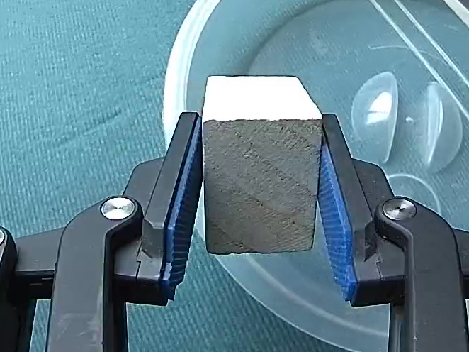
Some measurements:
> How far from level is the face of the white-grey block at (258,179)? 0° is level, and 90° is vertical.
46°
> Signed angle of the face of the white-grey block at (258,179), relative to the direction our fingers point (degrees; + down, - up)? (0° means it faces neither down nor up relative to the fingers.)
-11
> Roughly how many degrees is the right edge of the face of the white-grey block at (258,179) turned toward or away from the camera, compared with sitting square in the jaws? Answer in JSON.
{"direction": "none", "degrees": 0}
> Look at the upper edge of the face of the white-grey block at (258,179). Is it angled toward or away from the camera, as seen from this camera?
Toward
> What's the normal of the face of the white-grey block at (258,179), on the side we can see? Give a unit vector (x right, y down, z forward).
x=-0.03, y=0.44, z=-0.90
